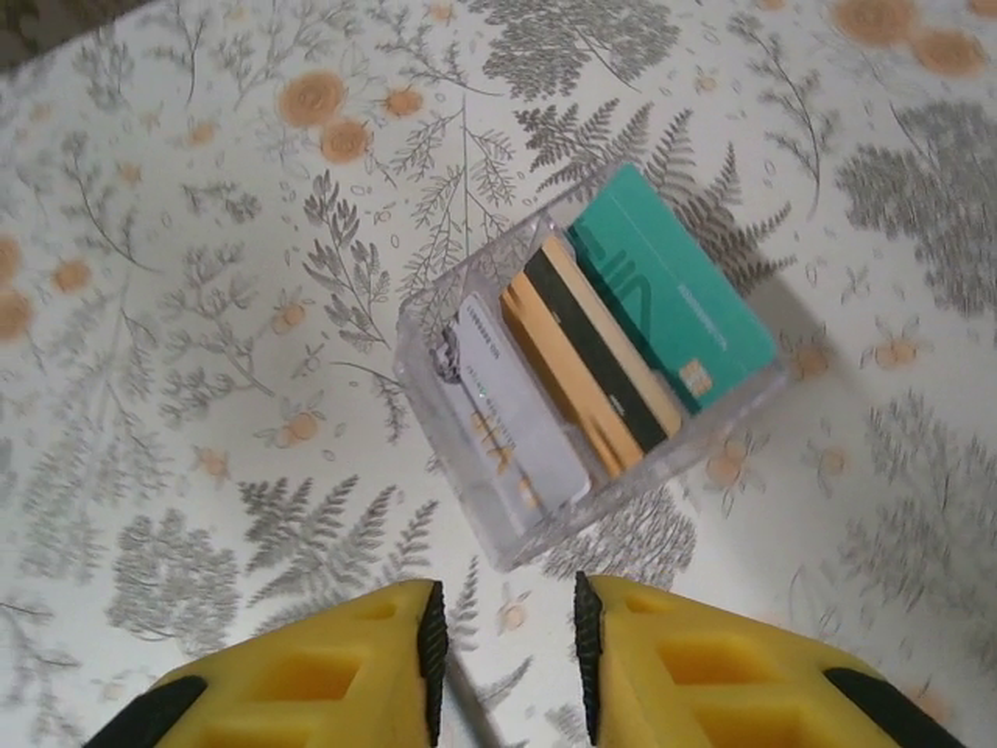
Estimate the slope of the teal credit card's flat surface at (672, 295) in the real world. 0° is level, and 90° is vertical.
39 degrees.
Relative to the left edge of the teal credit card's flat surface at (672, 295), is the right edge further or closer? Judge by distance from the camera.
Closer.
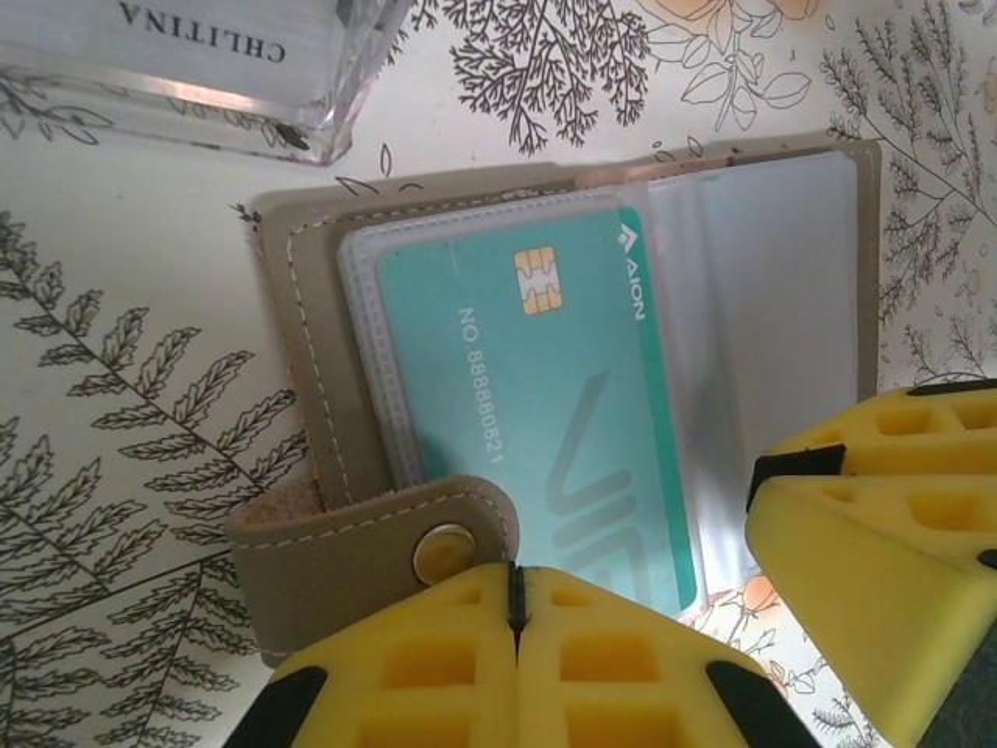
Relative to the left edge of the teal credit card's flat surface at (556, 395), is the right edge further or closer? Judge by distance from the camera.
Further.
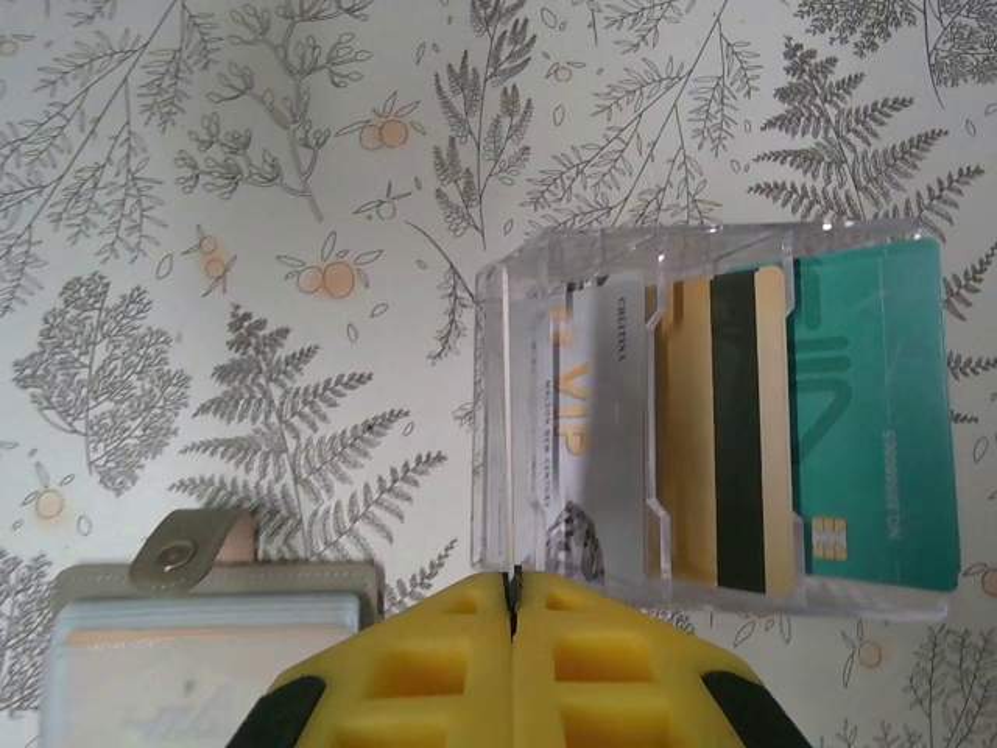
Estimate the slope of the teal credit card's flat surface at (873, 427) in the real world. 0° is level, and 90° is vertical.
39 degrees.
